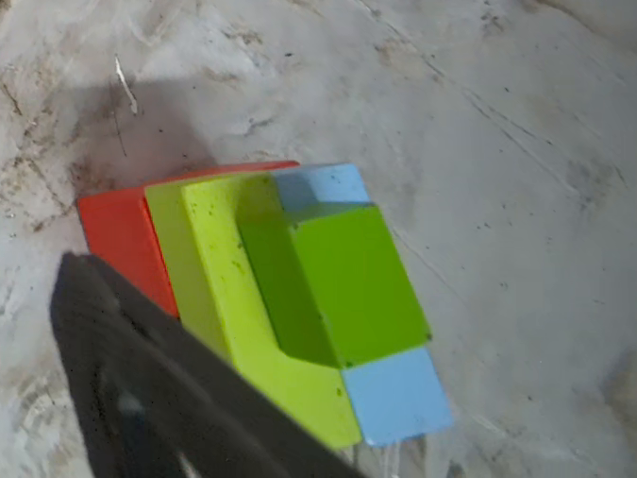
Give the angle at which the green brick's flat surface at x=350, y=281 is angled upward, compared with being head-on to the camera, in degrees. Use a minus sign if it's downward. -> 3
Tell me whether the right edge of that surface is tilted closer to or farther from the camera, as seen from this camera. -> farther
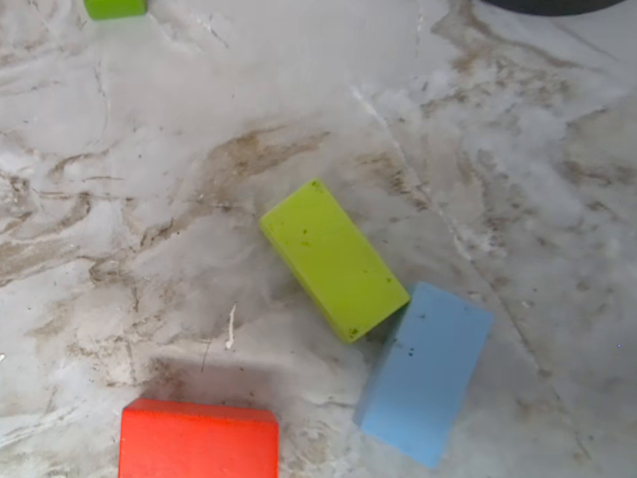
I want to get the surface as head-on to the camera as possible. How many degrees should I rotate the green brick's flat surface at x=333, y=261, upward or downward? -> turn it 8° down
